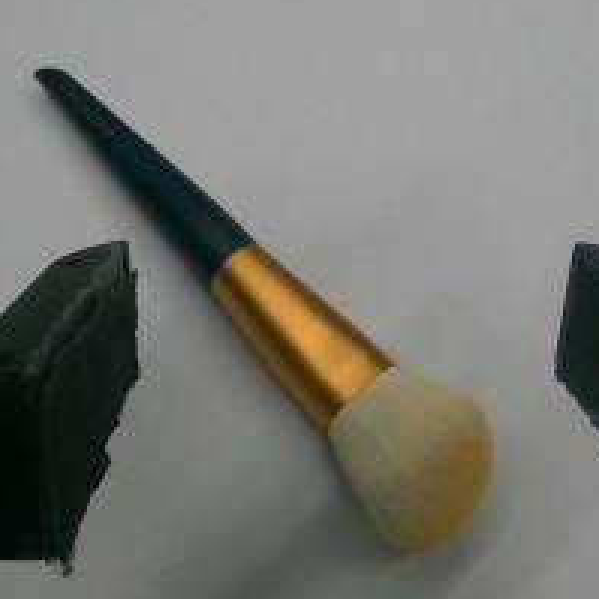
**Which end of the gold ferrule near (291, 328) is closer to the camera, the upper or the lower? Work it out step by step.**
Ends: upper (227, 259); lower (356, 398)
Axis, lower to upper (right, down, forward): [-0.64, -0.67, 0.39]
Result: lower

